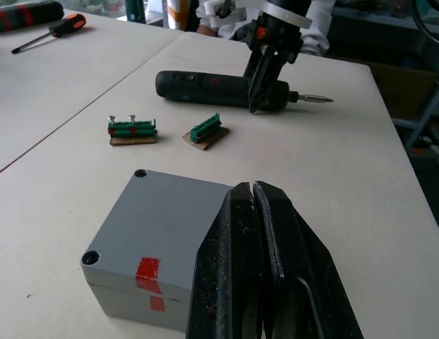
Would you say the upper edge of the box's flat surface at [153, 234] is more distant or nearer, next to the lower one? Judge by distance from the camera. More distant
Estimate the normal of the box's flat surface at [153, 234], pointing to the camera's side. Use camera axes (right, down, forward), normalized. [0.12, -0.76, -0.64]
